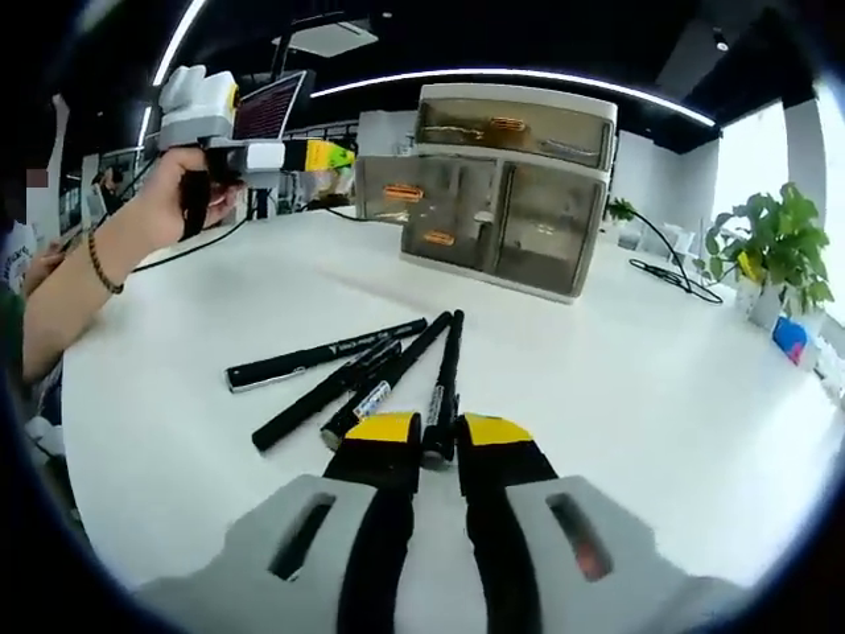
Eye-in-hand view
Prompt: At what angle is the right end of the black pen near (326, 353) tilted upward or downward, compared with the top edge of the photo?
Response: 17° up

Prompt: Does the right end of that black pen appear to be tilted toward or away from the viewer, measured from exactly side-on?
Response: away

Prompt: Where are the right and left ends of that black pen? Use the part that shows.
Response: (426, 321) and (226, 382)

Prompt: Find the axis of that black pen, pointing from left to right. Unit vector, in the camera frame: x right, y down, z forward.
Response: (0.77, -0.24, 0.59)

